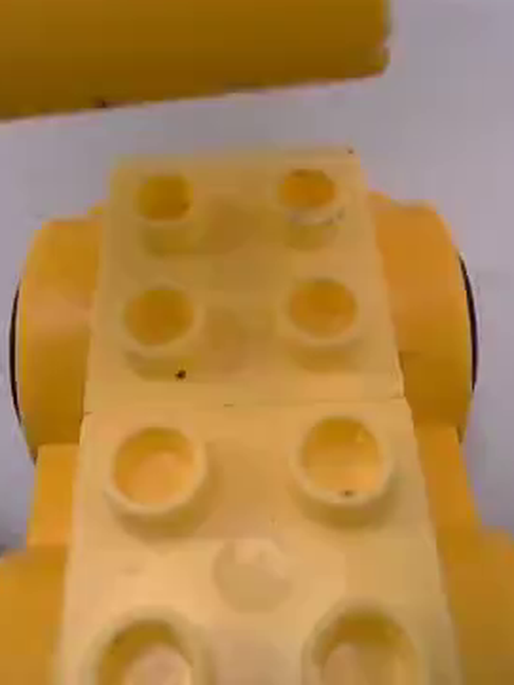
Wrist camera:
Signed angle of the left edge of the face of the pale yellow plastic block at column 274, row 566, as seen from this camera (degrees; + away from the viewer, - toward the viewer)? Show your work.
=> Normal (right, down, forward): [-0.03, -0.62, -0.79]
Result: 1
